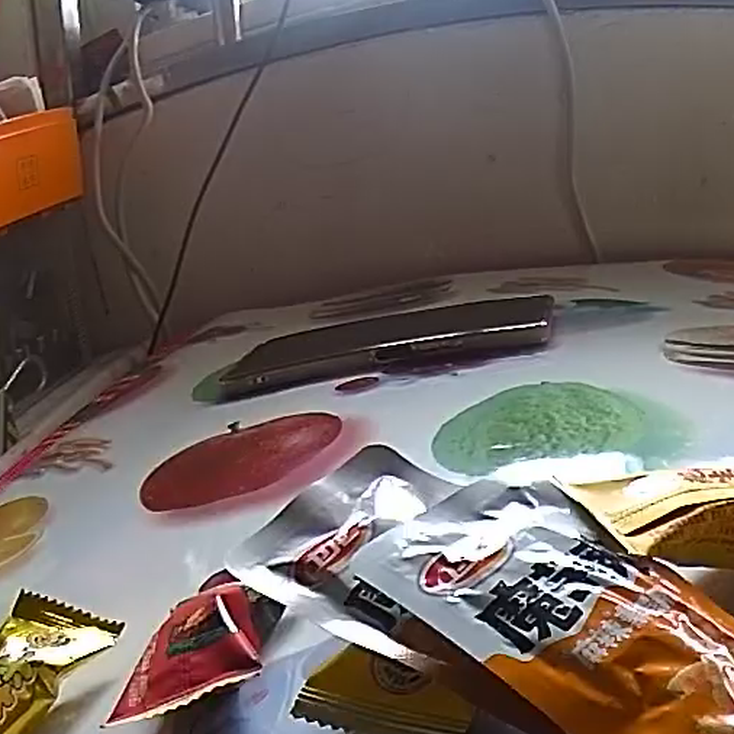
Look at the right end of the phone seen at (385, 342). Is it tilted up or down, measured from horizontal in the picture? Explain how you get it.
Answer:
Ends: right (556, 321); left (218, 377)
Result: Up
